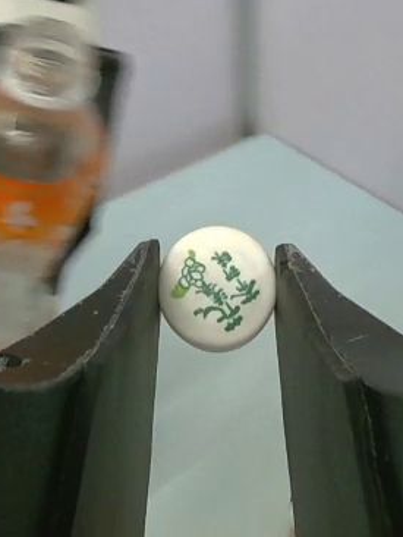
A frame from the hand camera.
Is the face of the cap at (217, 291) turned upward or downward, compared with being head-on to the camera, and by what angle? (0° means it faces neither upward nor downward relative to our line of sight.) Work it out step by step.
Normal (right, down, forward): [0.00, -0.11, -0.99]
Result: Upward by 4 degrees.

